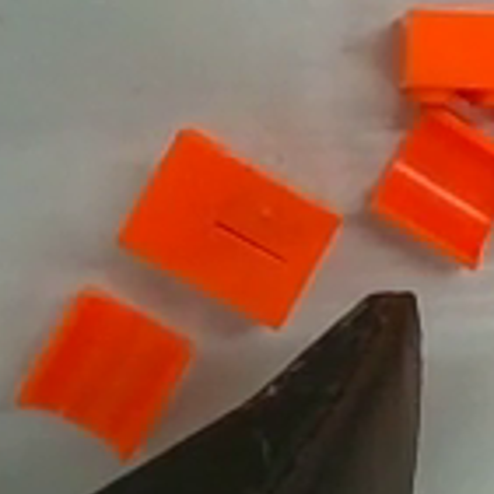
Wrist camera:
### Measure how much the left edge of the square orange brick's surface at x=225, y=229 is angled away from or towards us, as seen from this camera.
away from us by 6°

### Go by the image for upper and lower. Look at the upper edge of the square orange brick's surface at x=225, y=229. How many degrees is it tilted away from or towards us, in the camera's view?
towards us by 2°

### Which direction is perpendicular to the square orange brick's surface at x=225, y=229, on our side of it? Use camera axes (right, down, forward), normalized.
(-0.09, 0.05, -1.00)

